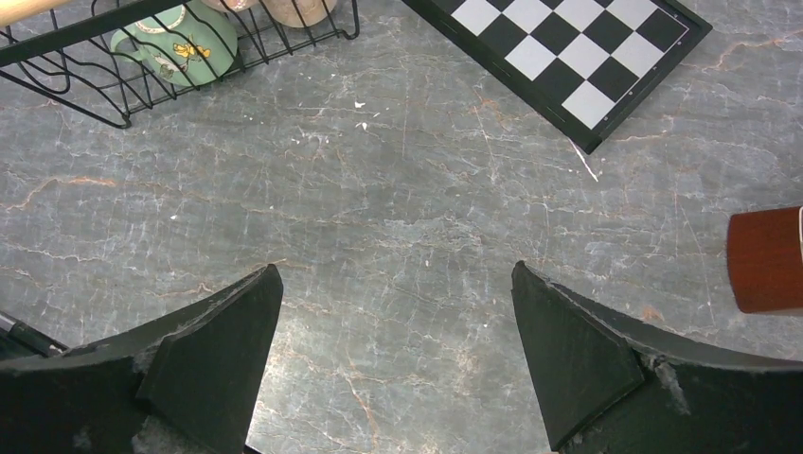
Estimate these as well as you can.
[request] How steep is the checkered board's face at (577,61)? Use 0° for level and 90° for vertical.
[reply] 0°
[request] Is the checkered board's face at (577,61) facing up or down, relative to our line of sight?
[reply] up
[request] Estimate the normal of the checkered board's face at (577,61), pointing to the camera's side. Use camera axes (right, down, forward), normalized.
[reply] [-0.06, -0.19, -0.98]
